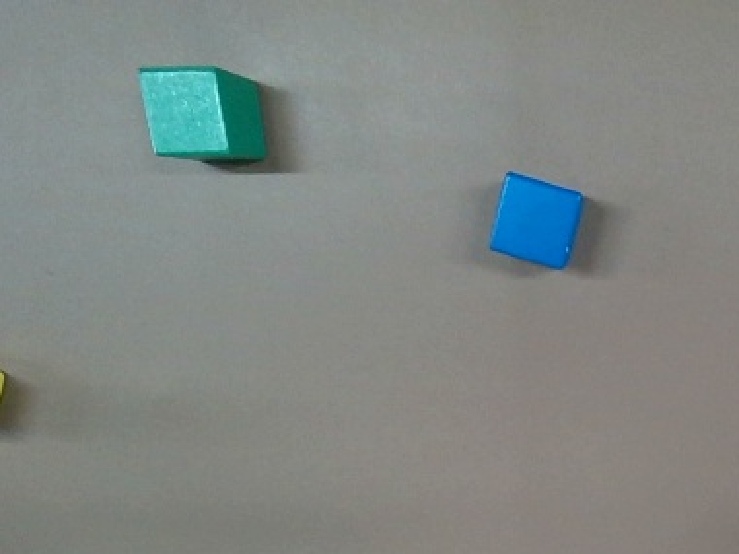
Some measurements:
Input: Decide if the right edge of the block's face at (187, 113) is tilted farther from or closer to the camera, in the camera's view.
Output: Closer
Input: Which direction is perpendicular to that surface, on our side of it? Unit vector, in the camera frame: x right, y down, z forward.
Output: x=-0.34, y=0.08, z=-0.94
